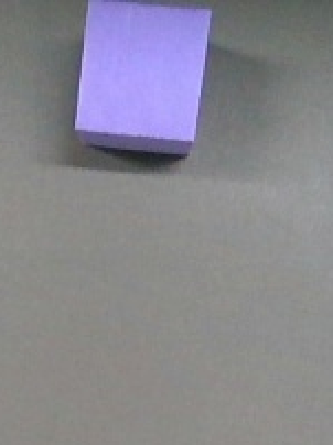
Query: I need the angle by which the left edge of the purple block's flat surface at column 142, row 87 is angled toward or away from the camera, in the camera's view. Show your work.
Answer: Normal (right, down, forward): [-0.01, -0.05, -1.00]
Result: 2° away.
